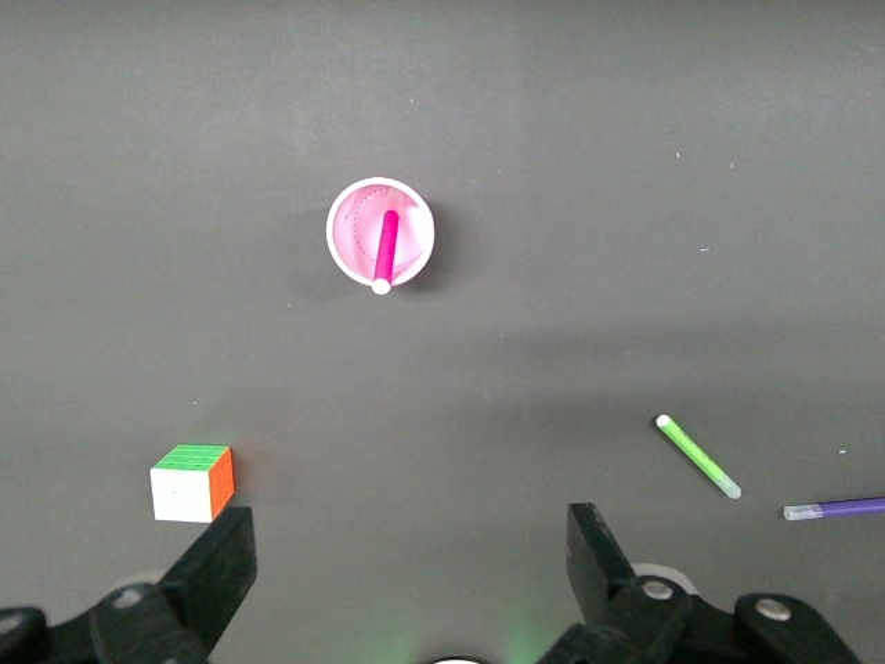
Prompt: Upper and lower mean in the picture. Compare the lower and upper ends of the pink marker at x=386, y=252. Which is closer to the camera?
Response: lower

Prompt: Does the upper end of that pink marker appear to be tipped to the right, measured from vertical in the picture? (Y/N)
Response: Y

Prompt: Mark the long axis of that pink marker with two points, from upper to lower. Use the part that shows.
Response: x=392, y=210 and x=380, y=294

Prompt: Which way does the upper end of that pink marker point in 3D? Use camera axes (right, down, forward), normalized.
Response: x=0.04, y=-0.78, z=0.62

